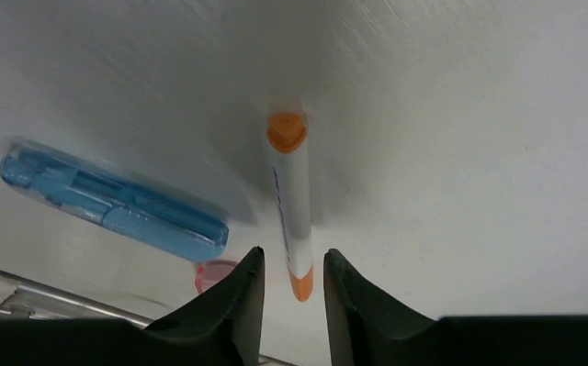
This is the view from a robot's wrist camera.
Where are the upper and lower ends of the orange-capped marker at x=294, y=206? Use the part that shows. x=285, y=113 and x=304, y=301
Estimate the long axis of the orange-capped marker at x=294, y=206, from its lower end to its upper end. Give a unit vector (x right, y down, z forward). (-0.06, -0.66, -0.75)
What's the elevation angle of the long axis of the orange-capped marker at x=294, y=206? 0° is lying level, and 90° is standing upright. 0 deg.
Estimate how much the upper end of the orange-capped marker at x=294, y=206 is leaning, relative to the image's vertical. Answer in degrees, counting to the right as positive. -6
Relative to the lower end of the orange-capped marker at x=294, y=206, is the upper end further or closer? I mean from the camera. Closer.
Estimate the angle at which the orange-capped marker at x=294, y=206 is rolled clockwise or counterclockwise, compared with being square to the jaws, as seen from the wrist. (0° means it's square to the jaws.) CCW by 3 deg.
